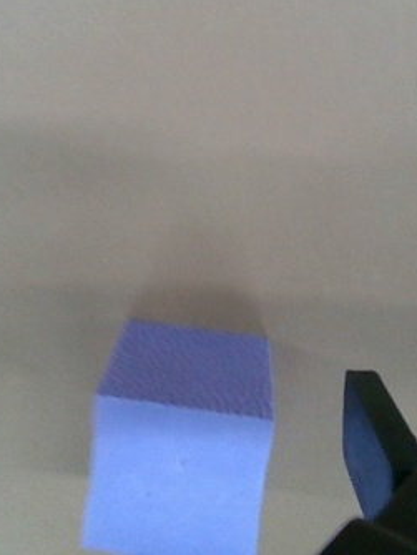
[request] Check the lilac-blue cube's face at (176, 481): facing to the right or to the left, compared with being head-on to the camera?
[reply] Left.
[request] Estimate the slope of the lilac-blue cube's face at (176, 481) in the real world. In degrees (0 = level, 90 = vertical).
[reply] 4°.
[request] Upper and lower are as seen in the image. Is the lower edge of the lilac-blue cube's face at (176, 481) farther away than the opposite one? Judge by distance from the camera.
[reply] Yes.
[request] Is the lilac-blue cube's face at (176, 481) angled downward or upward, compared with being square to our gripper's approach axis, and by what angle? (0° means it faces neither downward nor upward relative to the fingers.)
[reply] Down by 3°.
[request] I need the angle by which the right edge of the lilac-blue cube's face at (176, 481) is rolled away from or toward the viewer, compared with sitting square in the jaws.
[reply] Toward by 6°.
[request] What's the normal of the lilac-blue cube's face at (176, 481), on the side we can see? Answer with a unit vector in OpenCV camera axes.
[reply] (-0.09, 0.30, -0.95)
